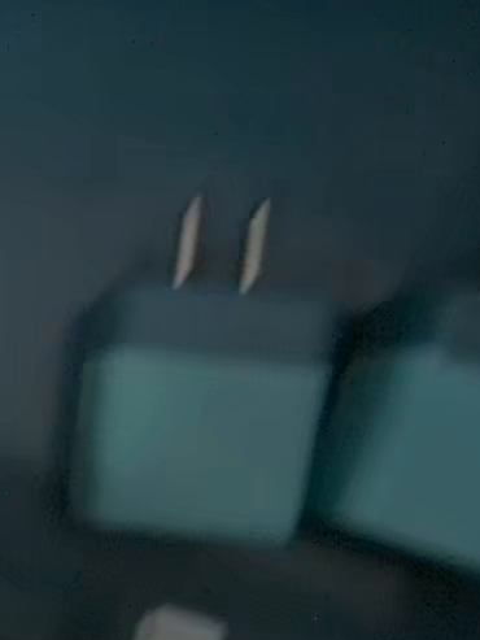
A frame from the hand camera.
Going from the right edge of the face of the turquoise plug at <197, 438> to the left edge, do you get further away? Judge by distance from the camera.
Nope
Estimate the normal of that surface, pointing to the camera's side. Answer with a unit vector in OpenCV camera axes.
x=0.34, y=-0.03, z=-0.94
